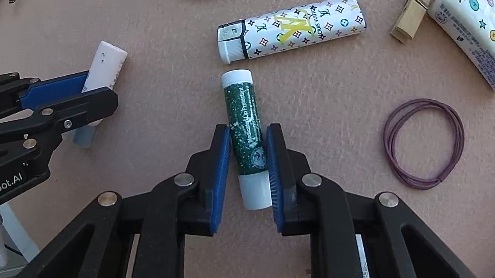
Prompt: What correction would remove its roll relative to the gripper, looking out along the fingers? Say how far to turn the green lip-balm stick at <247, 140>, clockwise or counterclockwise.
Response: Turn it 11 degrees clockwise.

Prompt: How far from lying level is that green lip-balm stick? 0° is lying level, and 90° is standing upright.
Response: 5 degrees.

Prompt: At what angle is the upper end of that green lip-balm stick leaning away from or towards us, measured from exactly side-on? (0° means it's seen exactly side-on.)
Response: 5 degrees towards us.

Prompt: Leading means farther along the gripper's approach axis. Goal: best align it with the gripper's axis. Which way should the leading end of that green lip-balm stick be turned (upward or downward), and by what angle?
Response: Turn it 63 degrees downward.

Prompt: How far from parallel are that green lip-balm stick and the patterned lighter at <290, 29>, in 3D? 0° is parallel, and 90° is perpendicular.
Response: 88 degrees.

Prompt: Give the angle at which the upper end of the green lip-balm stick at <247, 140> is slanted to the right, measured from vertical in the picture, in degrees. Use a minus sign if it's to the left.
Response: -10

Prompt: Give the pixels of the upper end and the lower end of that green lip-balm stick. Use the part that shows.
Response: <234, 69> and <260, 209>

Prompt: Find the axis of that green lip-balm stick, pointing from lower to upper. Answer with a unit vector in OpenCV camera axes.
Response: [-0.17, -0.98, -0.07]

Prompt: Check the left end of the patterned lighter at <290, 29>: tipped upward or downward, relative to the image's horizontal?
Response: Downward.

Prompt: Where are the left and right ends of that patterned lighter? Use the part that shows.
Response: <217, 48> and <363, 12>

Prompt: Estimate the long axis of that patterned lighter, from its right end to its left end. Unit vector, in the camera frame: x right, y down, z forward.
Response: [-0.96, 0.19, 0.20]

